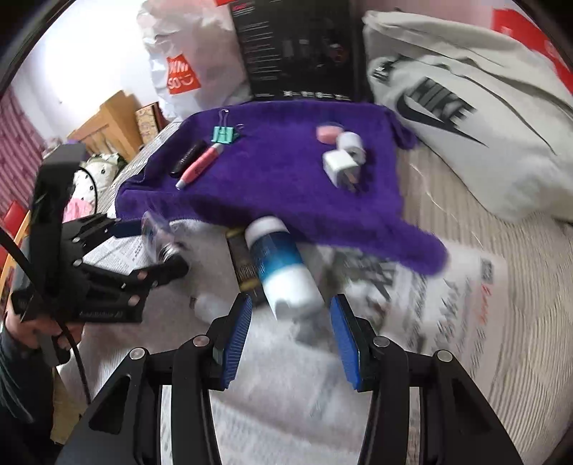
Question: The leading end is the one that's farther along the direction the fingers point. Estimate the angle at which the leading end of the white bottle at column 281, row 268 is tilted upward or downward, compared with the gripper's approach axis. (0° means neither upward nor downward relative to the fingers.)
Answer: upward by 43°

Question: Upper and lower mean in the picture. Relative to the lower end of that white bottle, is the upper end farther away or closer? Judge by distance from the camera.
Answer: farther away

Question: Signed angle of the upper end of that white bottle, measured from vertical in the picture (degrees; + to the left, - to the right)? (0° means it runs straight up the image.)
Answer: 21

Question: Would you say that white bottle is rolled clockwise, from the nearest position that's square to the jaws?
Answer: no

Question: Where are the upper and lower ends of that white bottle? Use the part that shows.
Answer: column 262, row 217 and column 301, row 318

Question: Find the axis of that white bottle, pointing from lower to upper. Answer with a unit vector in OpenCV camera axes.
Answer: x=-0.34, y=-0.77, z=0.55

